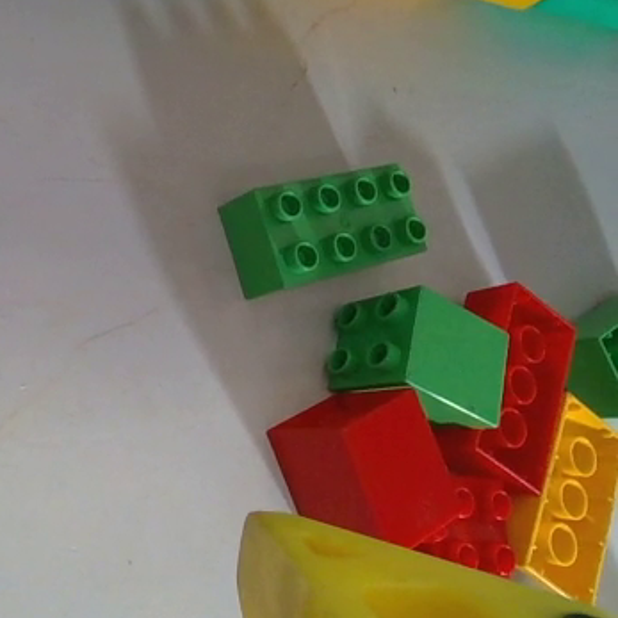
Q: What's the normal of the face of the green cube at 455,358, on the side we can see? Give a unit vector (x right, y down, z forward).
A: x=0.65, y=-0.19, z=-0.74
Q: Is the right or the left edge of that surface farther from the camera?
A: The right edge.
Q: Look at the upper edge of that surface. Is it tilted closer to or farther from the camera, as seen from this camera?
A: Farther from the camera.
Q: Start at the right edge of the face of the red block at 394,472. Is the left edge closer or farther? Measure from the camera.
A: Closer.
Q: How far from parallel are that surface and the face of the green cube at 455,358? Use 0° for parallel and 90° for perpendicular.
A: 0°.
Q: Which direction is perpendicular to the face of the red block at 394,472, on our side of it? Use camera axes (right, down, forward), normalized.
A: x=0.65, y=-0.19, z=-0.74
